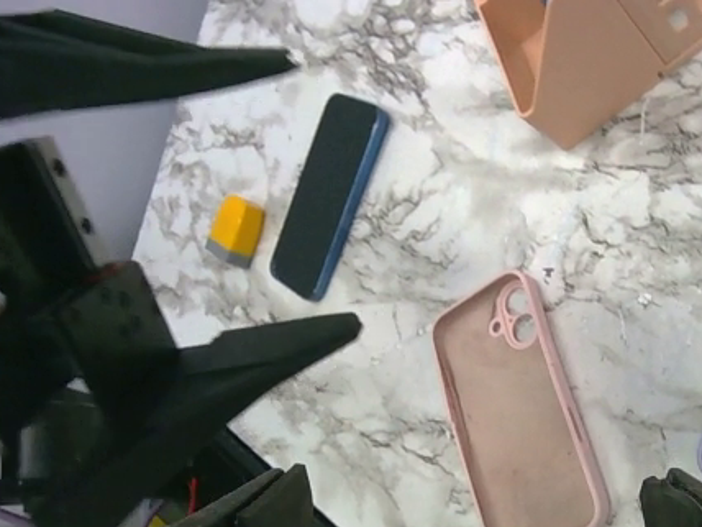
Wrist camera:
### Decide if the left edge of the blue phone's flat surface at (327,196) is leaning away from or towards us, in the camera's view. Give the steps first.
Normal (right, down, forward): x=-0.77, y=-0.22, z=-0.60
Result: Away from us

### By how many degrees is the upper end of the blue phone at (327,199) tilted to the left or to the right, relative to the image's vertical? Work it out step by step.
Ends: upper (362,100); lower (293,294)
Result: To the right by 20°

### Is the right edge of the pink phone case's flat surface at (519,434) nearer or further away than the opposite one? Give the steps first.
Normal (right, down, forward): x=-0.75, y=-0.23, z=-0.61
Result: Nearer

